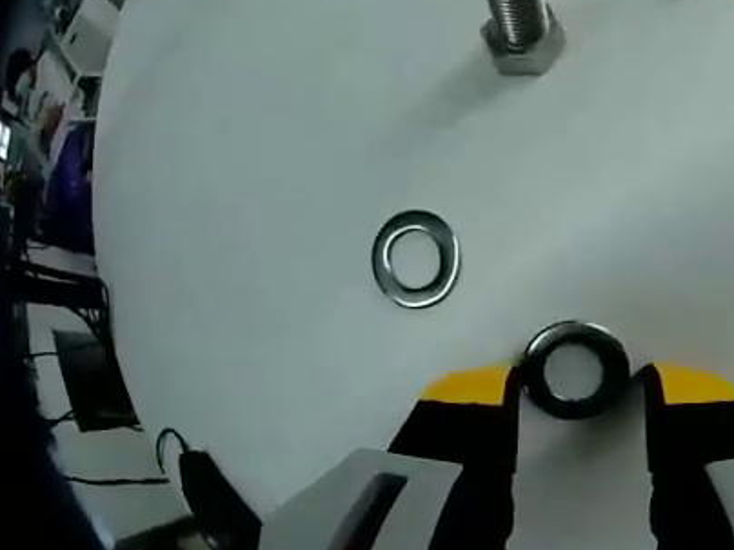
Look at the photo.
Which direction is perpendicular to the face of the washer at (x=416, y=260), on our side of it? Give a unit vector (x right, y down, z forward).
x=-0.53, y=-0.02, z=-0.85
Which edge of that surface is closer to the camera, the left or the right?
The right edge
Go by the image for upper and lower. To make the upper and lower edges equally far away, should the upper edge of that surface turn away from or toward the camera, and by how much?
Turn it 3 degrees toward the camera
